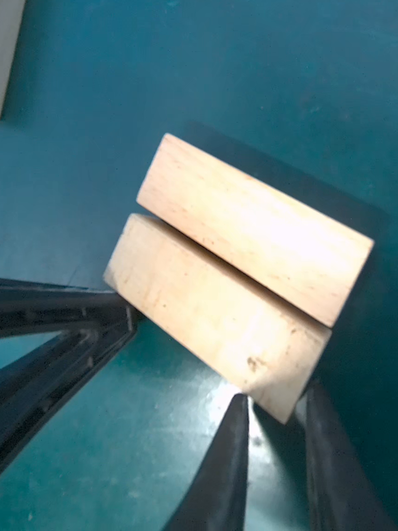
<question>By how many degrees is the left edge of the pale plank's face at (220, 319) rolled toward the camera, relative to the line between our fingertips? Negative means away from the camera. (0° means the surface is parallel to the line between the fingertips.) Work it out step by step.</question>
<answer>Normal (right, down, forward): (-0.51, 0.00, -0.86)
Line between the fingertips: (0.98, 0.01, -0.22)
Result: -18</answer>
